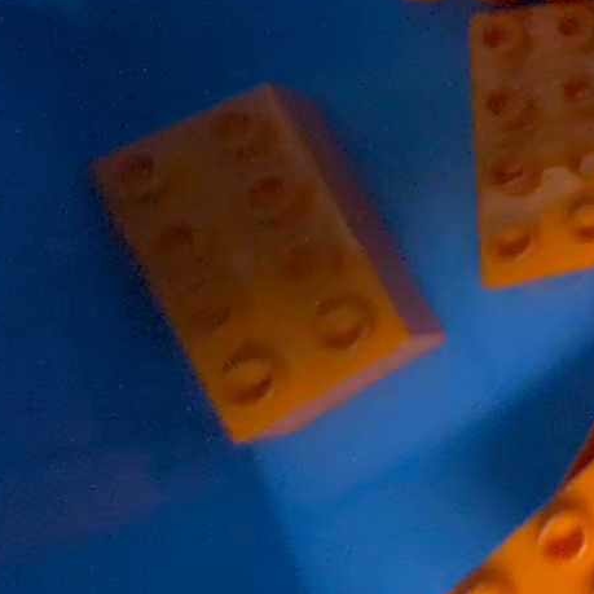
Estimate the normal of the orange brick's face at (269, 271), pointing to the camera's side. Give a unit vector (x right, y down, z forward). (-0.43, -0.09, -0.90)
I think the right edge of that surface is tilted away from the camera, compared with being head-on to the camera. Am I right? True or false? False.
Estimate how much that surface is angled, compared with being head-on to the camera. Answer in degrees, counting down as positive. -7
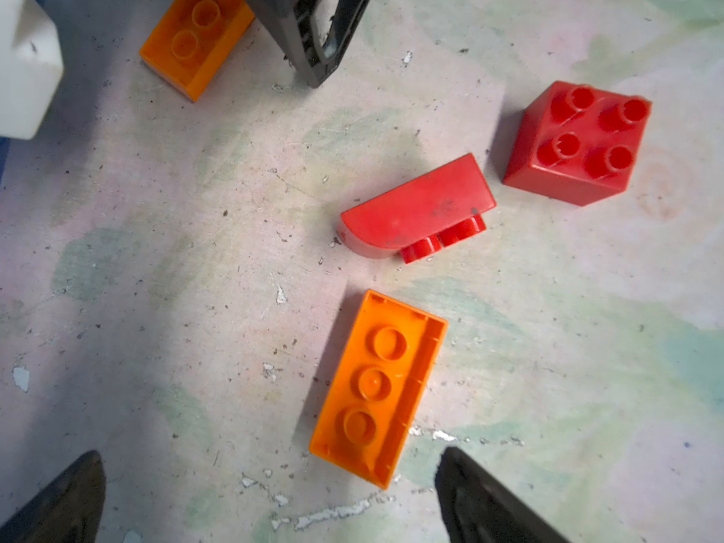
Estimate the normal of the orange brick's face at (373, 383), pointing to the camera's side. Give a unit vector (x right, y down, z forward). (0.18, -0.03, -0.98)
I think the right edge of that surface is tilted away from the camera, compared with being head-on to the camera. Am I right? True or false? True.
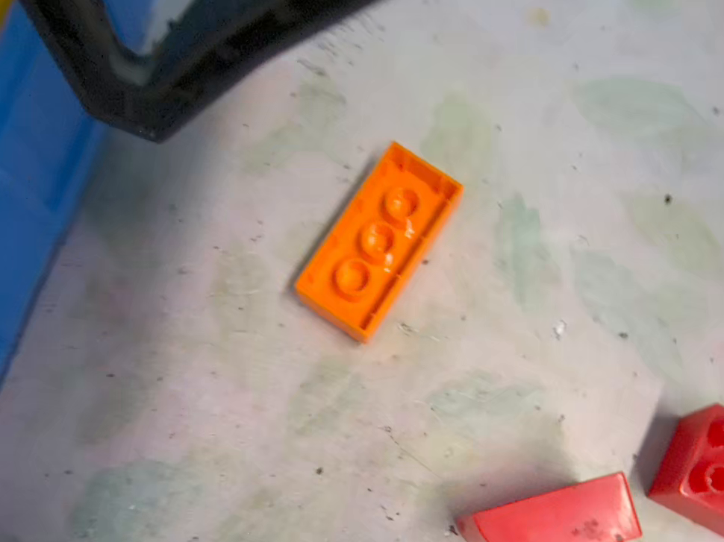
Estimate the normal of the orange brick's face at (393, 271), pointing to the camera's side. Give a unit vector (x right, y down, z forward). (0.04, -0.43, -0.90)
